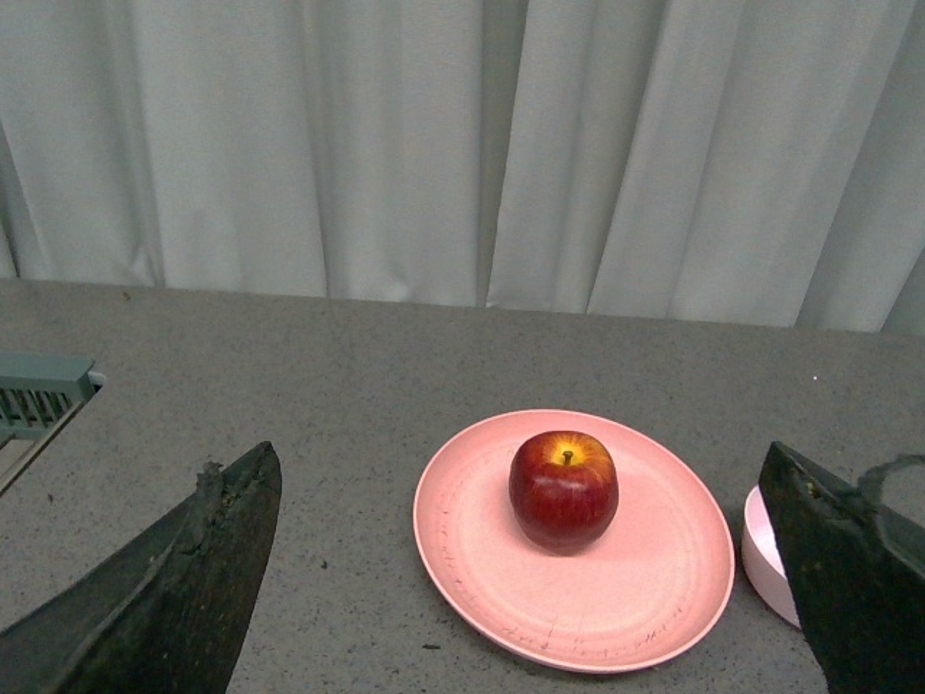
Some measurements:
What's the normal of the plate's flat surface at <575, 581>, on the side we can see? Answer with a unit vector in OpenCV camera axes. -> x=0.06, y=-0.82, z=-0.57
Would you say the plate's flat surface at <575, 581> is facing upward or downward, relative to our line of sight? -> Up
